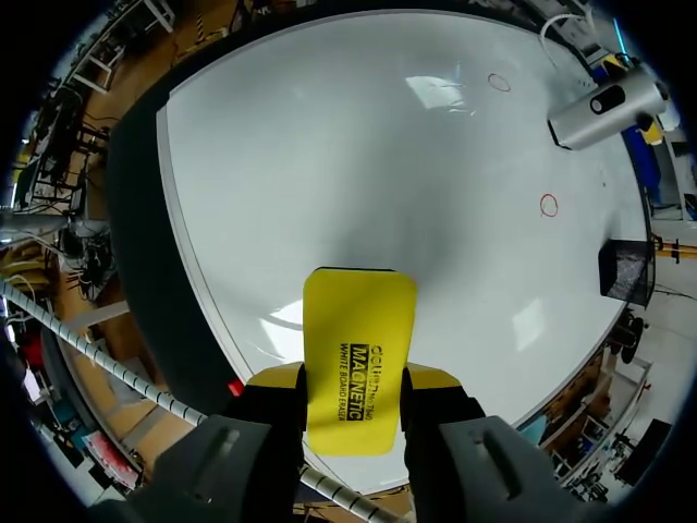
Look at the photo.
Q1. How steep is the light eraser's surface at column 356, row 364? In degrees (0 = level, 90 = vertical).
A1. 4 deg

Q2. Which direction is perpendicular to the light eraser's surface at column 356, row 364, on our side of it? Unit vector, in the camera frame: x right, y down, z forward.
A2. x=-0.01, y=0.00, z=-1.00

